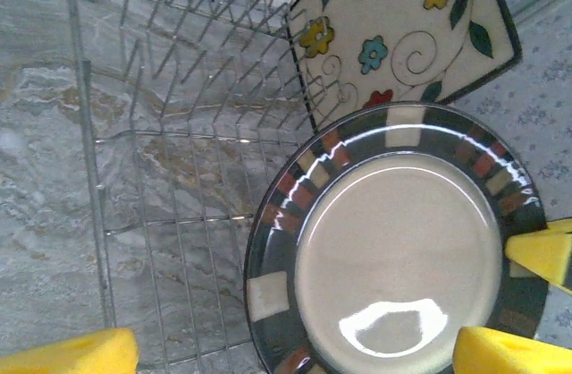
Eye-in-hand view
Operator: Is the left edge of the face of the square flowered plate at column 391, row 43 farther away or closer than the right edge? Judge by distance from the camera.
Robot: Farther away.
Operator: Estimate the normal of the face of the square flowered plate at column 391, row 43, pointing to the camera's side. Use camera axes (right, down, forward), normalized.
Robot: [-0.73, -0.01, -0.69]
